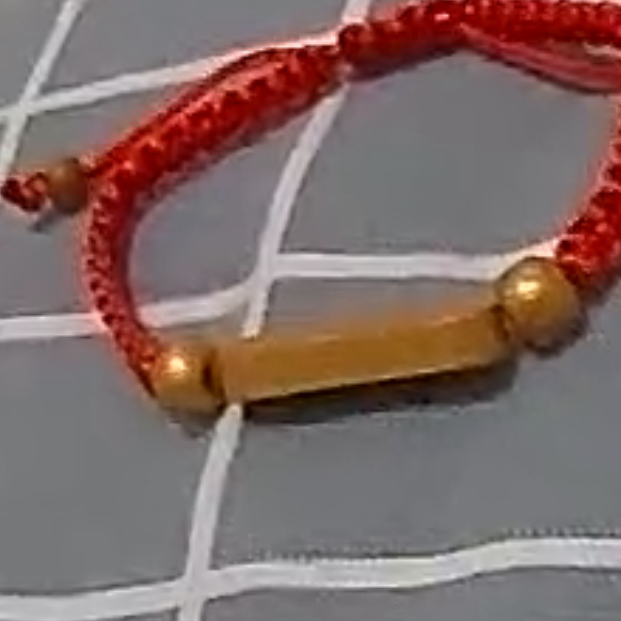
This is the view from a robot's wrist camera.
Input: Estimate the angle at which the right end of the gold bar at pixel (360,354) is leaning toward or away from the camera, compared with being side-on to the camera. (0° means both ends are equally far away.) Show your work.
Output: Ends: right (508,334); left (213,376)
Axis, left to right (right, down, forward): (0.89, -0.12, -0.44)
Result: Toward the camera by 25°
